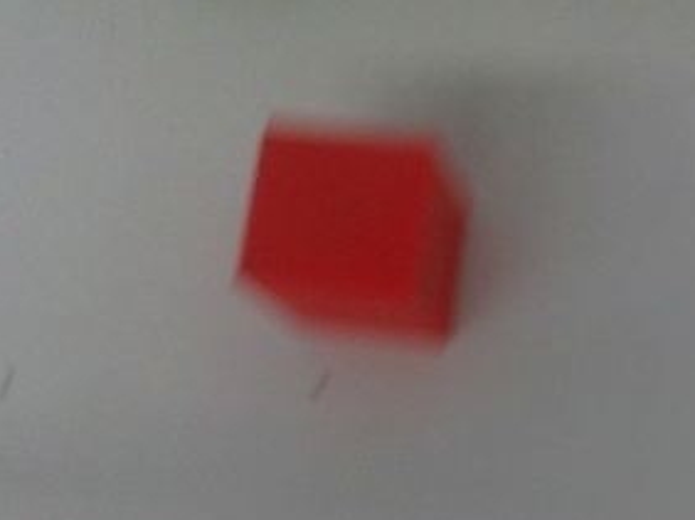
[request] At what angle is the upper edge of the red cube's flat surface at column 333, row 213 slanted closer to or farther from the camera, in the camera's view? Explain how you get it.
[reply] Normal (right, down, forward): [-0.21, -0.18, -0.96]
Result: farther from the camera by 13 degrees
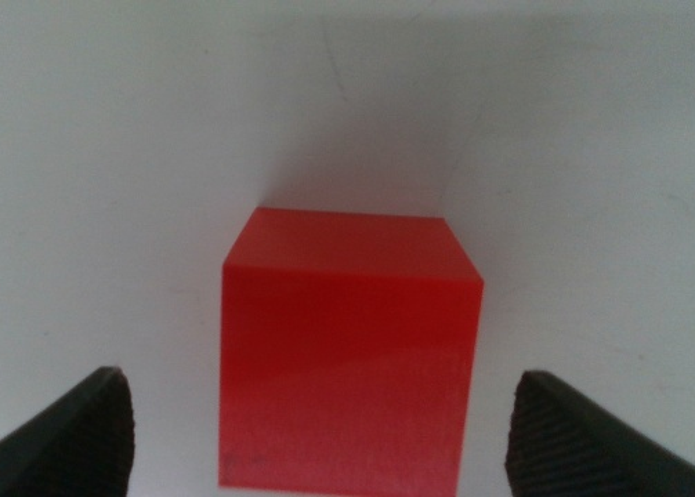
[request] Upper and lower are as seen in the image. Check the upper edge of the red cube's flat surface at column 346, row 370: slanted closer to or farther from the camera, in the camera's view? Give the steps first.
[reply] Normal (right, down, forward): [0.01, 0.27, -0.96]
Result: closer to the camera
